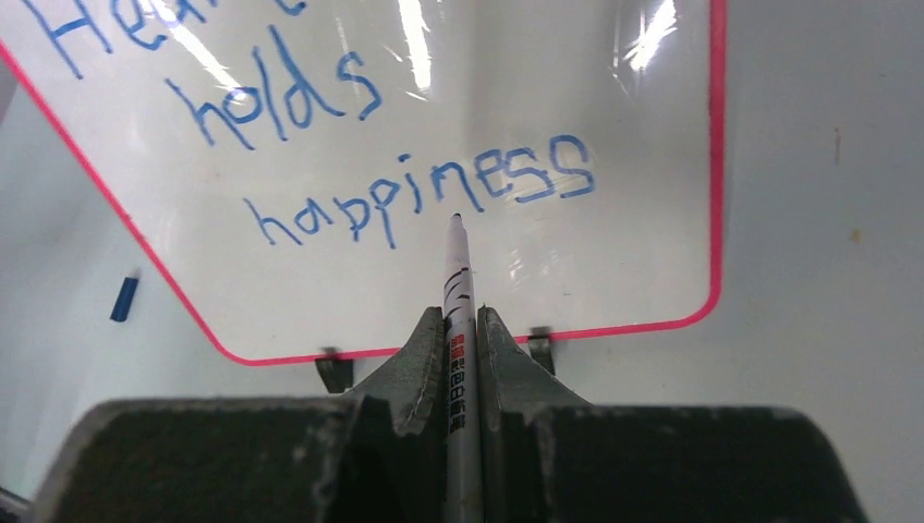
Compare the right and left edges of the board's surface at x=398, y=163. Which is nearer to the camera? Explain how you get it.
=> Normal (right, down, forward): [-0.16, 0.56, -0.82]
Result: the right edge
